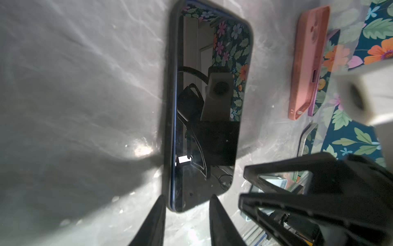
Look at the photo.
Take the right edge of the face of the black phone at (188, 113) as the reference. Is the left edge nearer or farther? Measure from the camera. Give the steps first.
Normal (right, down, forward): x=0.48, y=0.18, z=-0.86
Result: nearer
